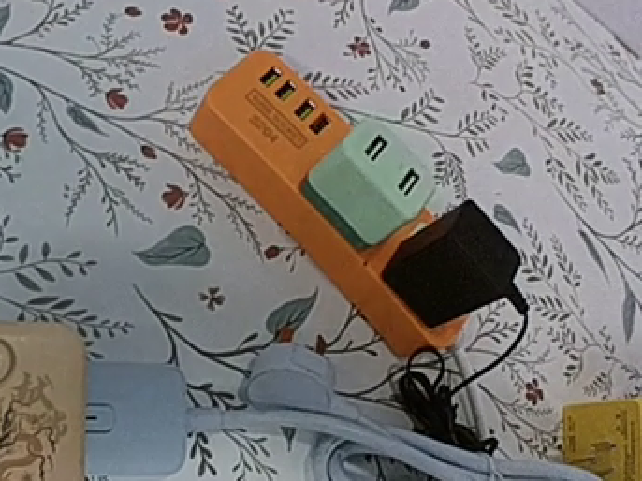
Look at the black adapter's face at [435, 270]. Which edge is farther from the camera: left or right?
Left

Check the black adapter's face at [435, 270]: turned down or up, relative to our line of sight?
Down

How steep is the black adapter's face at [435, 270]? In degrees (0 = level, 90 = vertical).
85°

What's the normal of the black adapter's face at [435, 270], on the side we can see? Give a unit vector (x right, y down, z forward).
x=-0.53, y=0.60, z=-0.59

